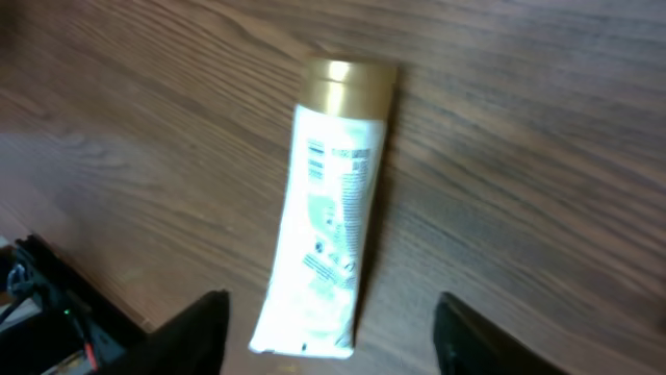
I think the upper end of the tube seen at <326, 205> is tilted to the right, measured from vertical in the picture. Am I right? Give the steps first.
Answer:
Ends: upper <351, 58>; lower <300, 358>
Result: Yes
